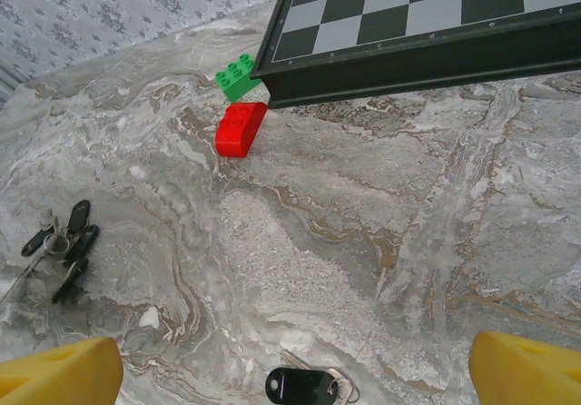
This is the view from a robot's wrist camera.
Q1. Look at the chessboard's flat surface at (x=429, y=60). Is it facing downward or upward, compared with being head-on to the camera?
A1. downward

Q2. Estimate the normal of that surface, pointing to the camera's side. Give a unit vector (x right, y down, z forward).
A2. (-0.23, 0.84, -0.48)

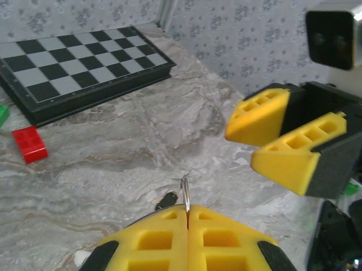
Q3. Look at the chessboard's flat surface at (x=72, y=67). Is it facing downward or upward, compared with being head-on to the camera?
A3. upward

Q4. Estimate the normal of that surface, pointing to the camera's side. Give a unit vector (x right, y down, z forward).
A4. (0.35, -0.59, -0.73)

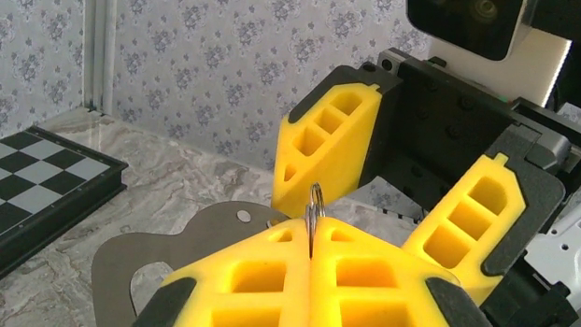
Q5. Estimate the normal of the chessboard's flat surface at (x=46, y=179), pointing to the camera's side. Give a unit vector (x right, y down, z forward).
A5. (0.22, -0.83, -0.52)

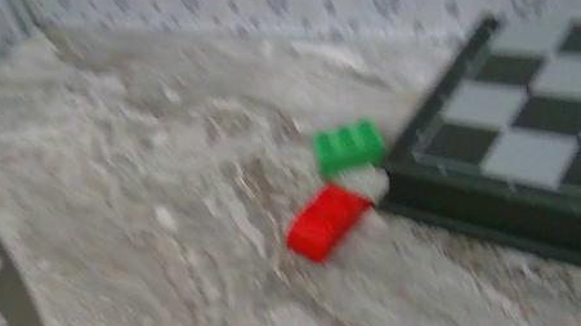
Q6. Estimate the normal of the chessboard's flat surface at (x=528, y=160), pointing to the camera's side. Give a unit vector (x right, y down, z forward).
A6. (-0.14, -0.75, -0.65)

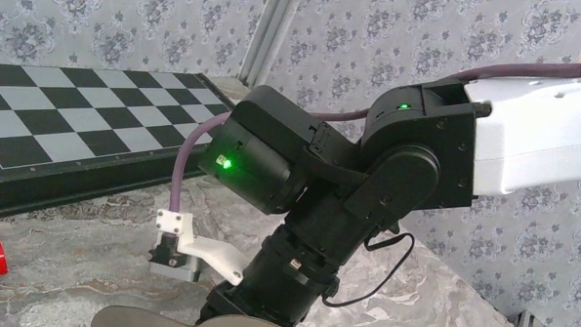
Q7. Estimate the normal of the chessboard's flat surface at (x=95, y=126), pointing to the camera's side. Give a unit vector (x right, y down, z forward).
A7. (0.43, -0.76, -0.49)

